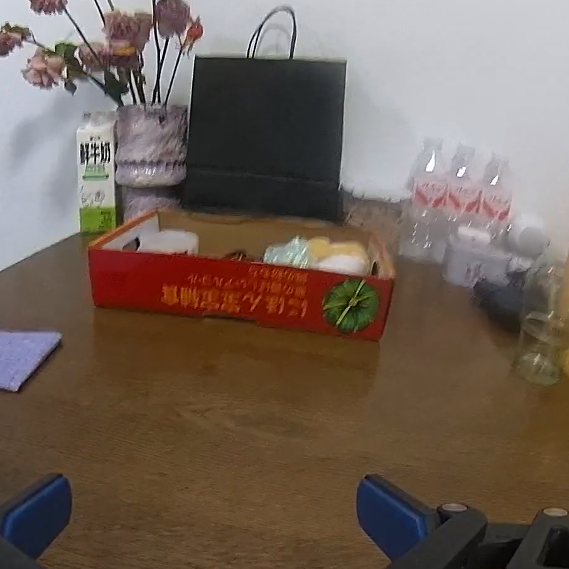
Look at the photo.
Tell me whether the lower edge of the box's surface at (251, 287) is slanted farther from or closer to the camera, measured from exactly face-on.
farther from the camera
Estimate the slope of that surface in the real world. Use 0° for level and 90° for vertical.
87°
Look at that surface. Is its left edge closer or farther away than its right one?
farther away
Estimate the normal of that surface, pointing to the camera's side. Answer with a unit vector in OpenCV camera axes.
x=-0.09, y=0.38, z=-0.92
